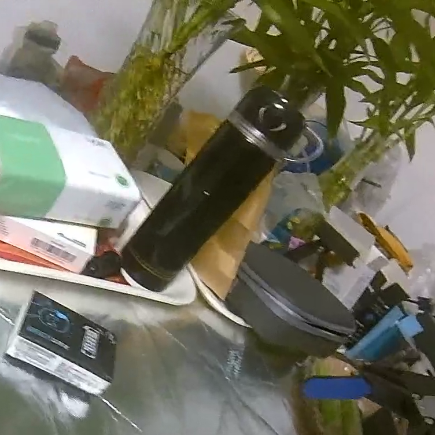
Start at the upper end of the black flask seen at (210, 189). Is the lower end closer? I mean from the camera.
Nope
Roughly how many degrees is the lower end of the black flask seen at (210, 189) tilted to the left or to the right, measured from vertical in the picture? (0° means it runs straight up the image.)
39° to the left
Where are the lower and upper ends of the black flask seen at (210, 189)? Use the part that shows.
(134, 283) and (284, 97)
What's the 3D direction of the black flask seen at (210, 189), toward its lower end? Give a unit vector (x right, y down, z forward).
[-0.63, 0.73, 0.25]
